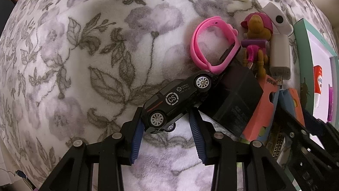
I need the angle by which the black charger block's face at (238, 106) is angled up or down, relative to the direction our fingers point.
16 degrees up
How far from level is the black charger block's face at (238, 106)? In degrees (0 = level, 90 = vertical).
16 degrees
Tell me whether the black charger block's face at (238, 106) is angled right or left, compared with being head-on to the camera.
Right
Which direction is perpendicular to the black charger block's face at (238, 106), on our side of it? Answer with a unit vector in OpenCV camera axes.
[0.23, 0.13, -0.96]
